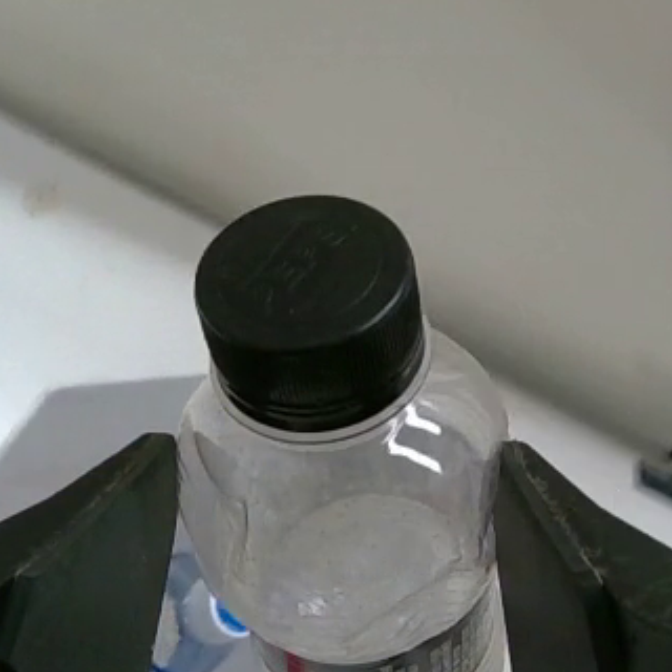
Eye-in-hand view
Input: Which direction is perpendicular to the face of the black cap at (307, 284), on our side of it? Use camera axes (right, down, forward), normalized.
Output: x=-0.14, y=-0.67, z=-0.72
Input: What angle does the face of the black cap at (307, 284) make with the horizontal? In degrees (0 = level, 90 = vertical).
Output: 48°.
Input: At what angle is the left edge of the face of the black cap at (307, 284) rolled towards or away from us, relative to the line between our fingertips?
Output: 6° away.
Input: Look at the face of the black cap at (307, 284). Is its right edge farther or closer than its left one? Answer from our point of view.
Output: Closer.
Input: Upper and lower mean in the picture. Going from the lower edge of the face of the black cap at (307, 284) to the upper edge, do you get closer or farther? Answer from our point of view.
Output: Farther.
